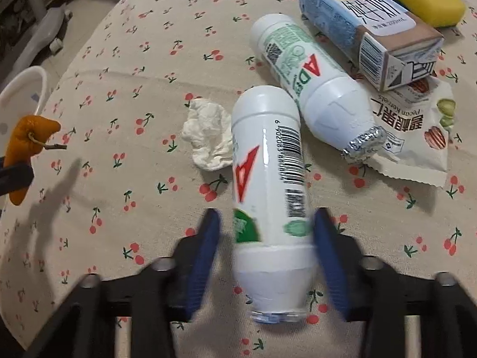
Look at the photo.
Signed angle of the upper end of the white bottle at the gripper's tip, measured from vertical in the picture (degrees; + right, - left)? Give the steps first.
Ends: upper 262,85; lower 278,323
Result: -4
